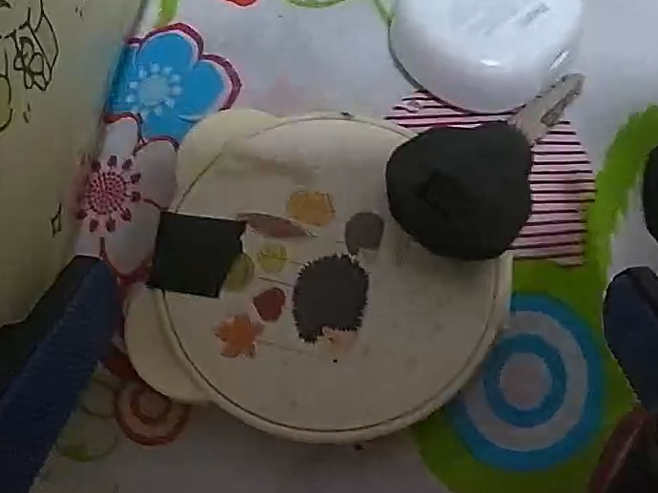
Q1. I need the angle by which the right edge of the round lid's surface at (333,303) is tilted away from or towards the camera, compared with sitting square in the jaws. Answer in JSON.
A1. {"direction": "away", "degrees": 2}

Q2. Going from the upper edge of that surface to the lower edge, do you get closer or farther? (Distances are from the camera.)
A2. Closer.

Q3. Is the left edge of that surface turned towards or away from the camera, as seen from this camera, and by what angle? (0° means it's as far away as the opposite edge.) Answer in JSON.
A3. {"direction": "none", "degrees": 0}

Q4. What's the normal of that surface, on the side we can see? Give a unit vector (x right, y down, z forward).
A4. x=0.00, y=-0.33, z=-0.95

